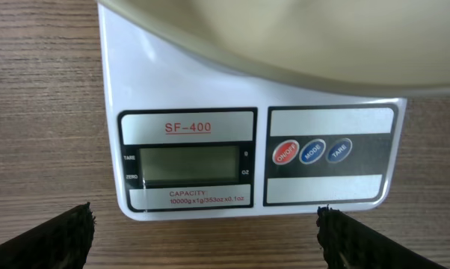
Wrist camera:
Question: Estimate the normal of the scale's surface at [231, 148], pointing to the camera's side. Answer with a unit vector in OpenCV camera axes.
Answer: (0.11, 0.24, -0.96)

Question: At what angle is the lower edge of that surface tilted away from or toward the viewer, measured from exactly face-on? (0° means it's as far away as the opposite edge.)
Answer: 17° away from the viewer

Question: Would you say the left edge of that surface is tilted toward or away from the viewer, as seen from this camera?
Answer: toward the viewer

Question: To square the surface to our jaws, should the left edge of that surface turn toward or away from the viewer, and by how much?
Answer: turn it 3° away from the viewer

